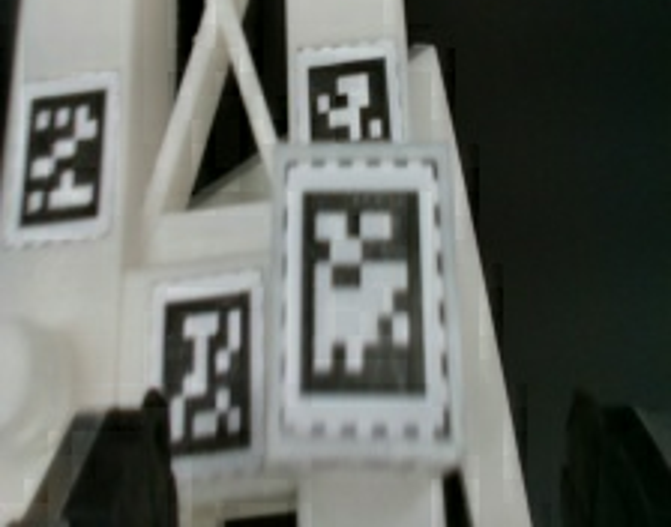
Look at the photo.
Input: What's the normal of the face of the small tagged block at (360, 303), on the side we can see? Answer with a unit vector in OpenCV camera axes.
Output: x=-0.07, y=-0.24, z=-0.97
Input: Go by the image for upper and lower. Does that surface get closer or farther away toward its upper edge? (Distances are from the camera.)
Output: Farther away.
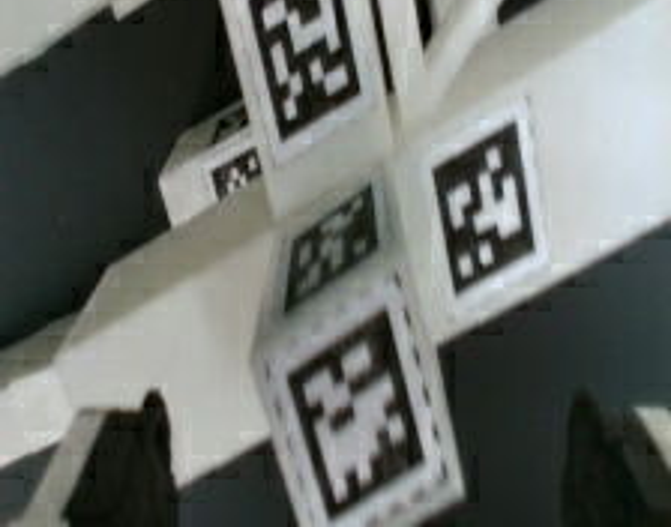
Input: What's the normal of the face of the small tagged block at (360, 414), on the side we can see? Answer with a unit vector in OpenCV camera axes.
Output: x=-0.01, y=0.37, z=-0.93
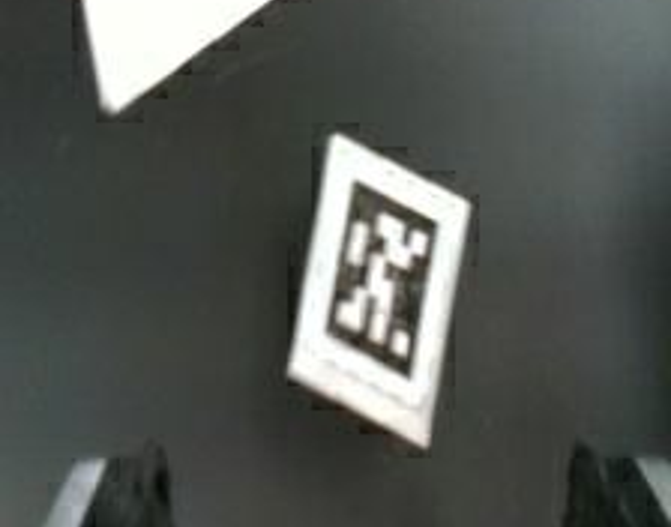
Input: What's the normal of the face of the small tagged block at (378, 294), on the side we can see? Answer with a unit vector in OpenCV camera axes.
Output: x=-0.09, y=-0.01, z=-1.00
